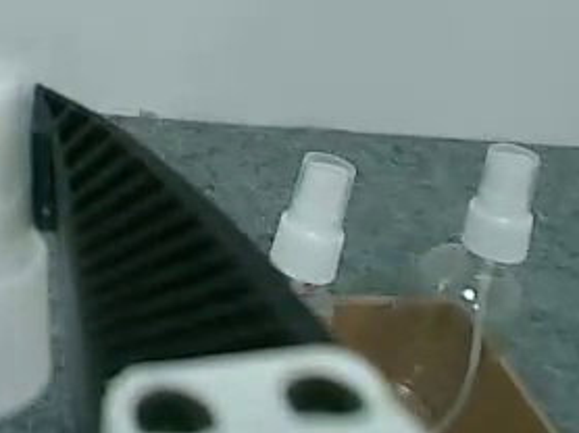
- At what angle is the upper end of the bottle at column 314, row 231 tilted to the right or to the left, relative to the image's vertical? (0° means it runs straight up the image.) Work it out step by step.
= Ends: upper column 332, row 154; lower column 295, row 310
Result: 13 degrees right
